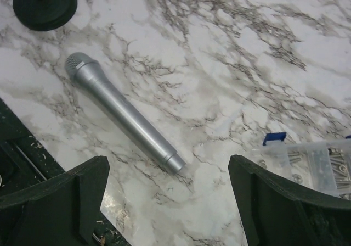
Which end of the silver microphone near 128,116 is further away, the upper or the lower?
upper
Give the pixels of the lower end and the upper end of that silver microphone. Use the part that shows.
179,170 and 70,55
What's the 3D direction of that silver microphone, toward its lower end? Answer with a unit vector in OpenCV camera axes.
[0.69, 0.70, -0.16]
